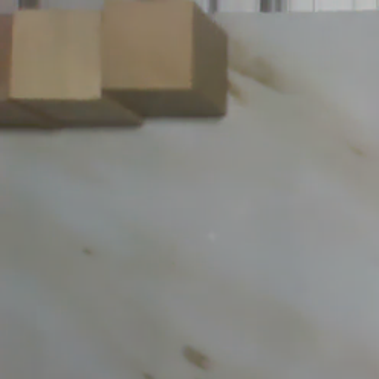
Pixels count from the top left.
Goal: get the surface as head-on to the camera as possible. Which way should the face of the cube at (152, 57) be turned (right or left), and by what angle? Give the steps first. Normal (right, down, forward): (-0.39, -0.11, -0.91)
Result: turn it 26 degrees right
